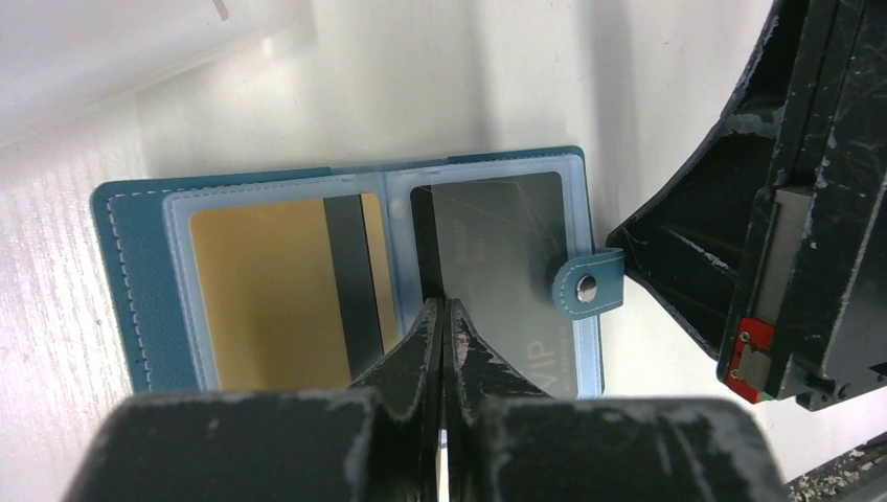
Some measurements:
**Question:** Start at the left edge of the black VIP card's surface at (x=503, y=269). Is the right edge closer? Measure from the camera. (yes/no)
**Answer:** no

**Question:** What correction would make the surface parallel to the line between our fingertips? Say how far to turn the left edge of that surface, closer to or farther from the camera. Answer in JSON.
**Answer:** {"turn": "farther", "degrees": 20}

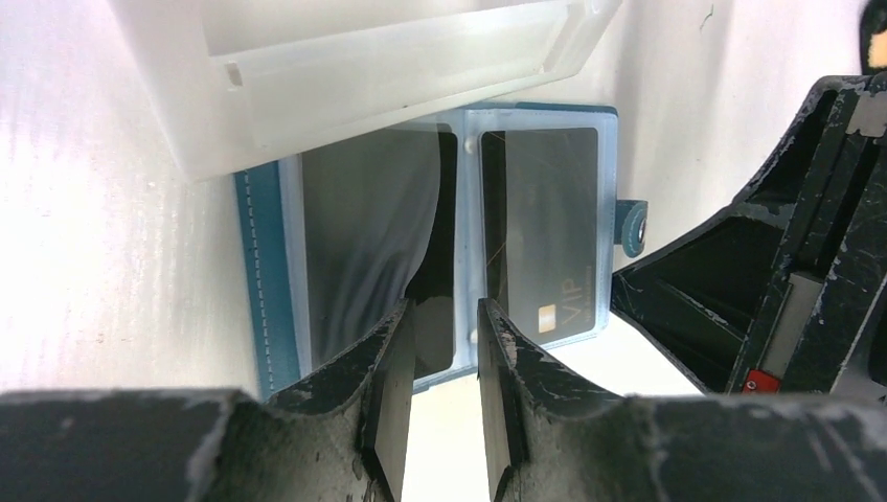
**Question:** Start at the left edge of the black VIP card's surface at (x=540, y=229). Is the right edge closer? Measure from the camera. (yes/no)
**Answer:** no

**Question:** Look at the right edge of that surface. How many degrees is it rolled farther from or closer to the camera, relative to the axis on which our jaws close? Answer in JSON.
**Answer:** {"direction": "farther", "degrees": 27}

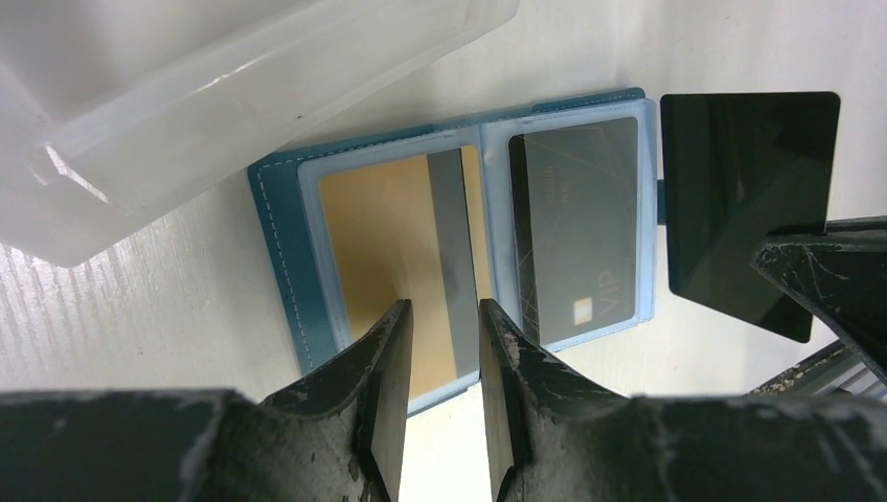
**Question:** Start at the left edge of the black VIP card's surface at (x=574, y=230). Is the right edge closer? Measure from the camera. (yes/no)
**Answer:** no

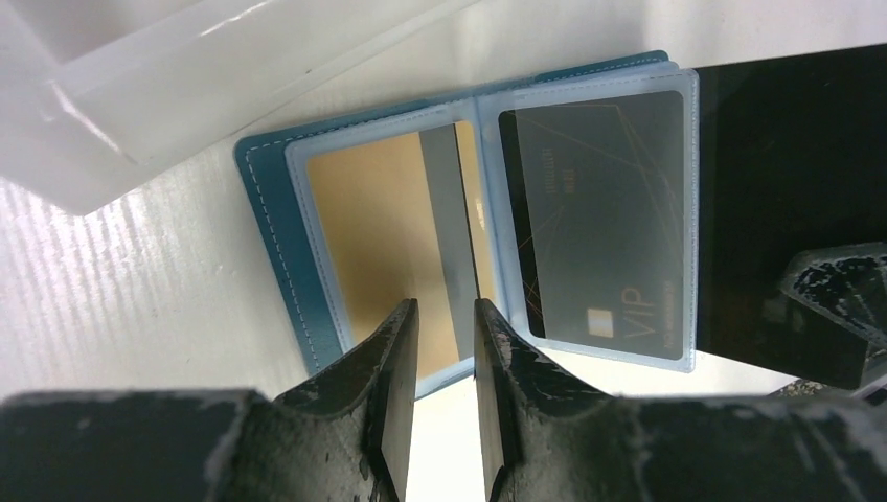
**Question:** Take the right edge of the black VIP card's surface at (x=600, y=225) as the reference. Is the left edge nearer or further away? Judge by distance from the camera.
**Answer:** further away

